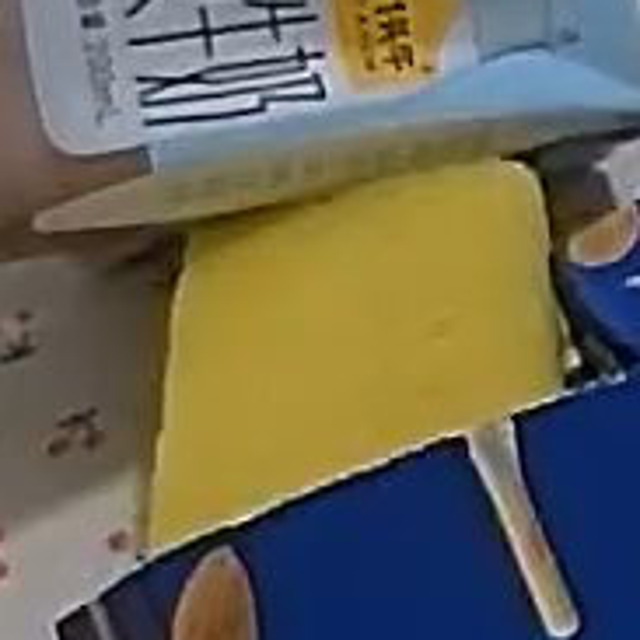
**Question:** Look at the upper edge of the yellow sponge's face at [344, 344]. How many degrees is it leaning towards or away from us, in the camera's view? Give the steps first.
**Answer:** Normal (right, down, forward): [-0.23, -0.76, -0.61]
Result: Away from us by 51 degrees.

